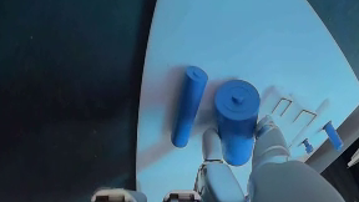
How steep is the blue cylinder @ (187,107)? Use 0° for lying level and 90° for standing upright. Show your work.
Ends: upper (199,68); lower (178,147)
Axis, lower to upper (right, down, forward): (0.22, -0.79, -0.57)
Up: (0.25, 0.61, -0.75)
Result: 0°
